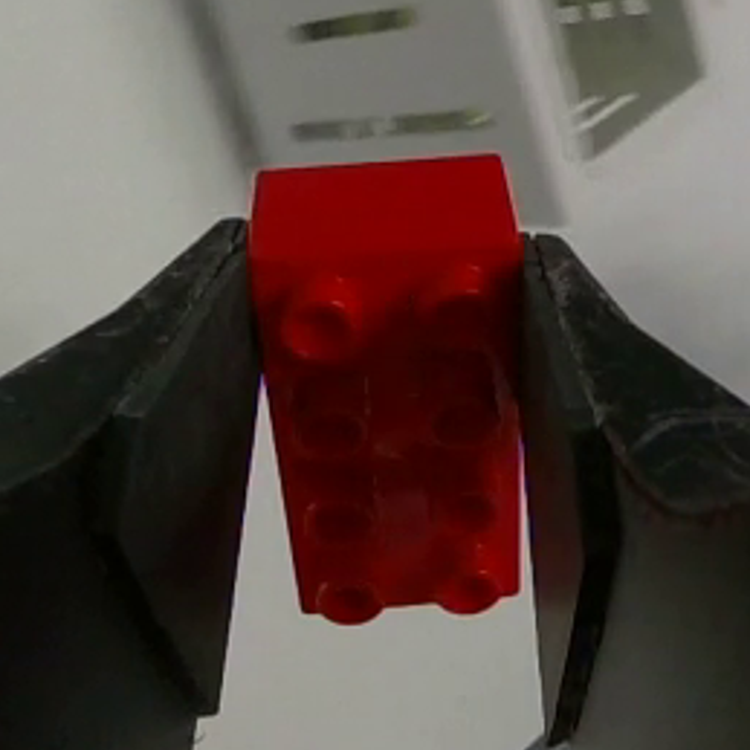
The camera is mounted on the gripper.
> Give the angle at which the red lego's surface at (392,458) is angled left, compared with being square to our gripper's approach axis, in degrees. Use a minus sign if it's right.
-4
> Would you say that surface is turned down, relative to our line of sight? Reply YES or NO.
YES
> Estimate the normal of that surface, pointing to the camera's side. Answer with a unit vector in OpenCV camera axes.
[0.02, 0.64, -0.77]
